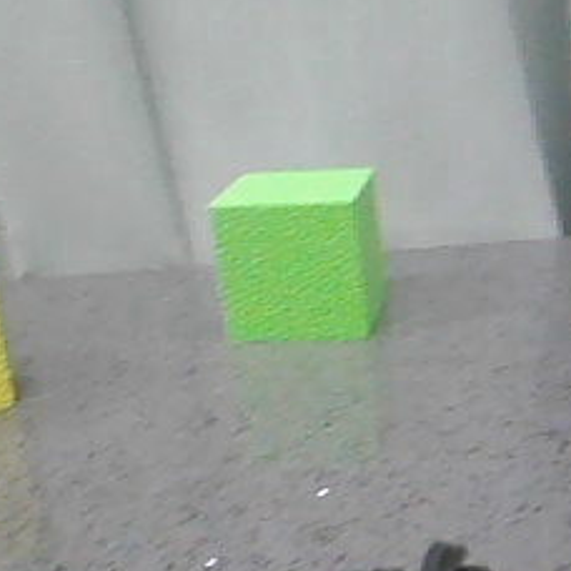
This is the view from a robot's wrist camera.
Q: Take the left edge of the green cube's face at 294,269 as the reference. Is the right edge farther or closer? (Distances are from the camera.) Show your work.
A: Normal (right, down, forward): [-0.20, 0.34, -0.92]
Result: closer
